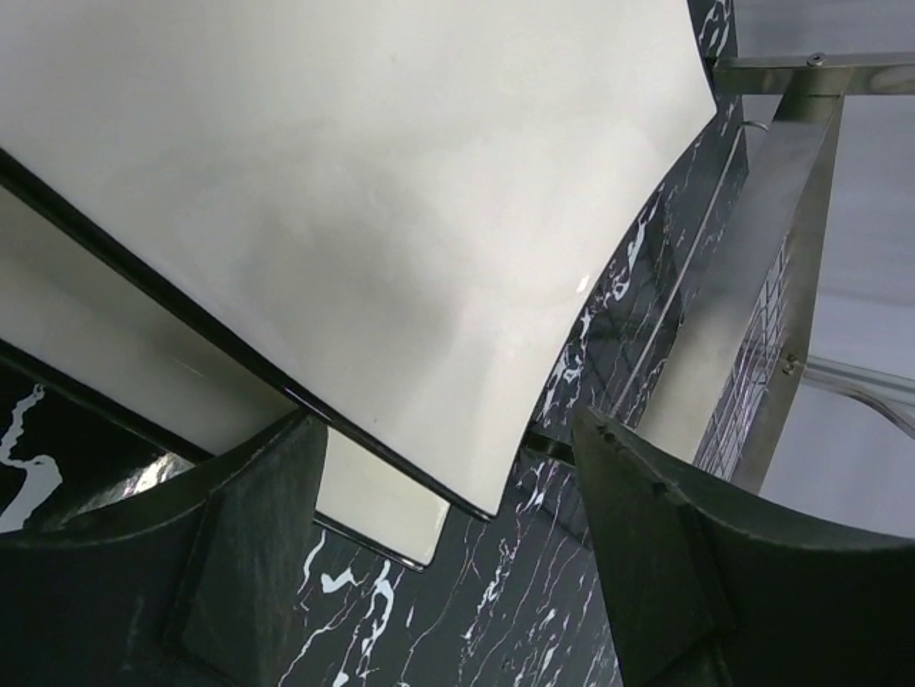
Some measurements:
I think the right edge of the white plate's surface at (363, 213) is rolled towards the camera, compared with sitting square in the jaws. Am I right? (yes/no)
no
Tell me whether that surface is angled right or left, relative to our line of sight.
right
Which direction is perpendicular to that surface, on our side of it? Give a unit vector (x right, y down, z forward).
x=0.74, y=0.21, z=-0.64
